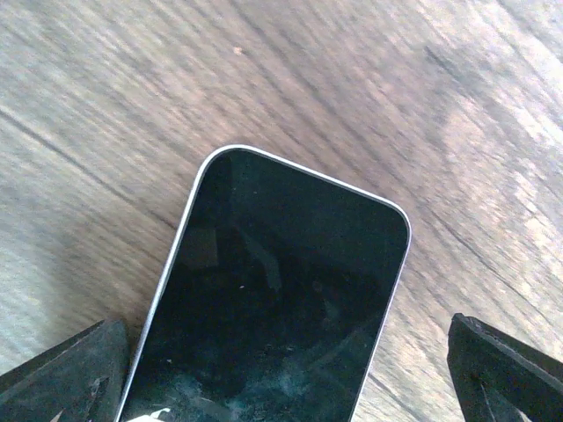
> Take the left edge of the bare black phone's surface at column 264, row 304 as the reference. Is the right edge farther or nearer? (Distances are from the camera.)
farther
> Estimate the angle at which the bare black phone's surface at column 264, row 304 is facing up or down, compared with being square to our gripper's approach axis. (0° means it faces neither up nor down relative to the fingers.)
19 degrees up
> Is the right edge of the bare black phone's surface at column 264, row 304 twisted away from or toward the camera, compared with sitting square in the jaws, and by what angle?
14 degrees away from the camera
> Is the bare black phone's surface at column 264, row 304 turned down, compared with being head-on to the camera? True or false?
true
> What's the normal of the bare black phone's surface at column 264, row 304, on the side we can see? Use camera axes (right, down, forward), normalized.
(0.23, 0.09, -0.97)
